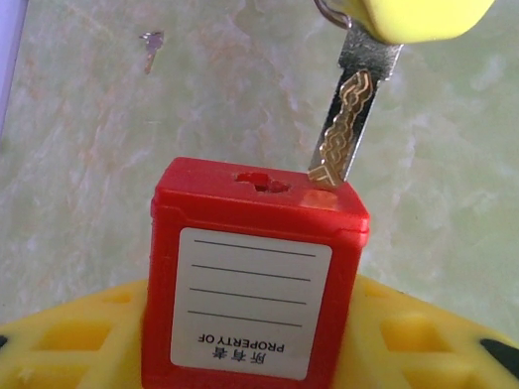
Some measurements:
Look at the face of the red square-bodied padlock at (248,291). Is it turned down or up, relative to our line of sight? down
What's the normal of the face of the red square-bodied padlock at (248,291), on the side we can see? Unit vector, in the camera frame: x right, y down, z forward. [0.01, 0.34, -0.94]
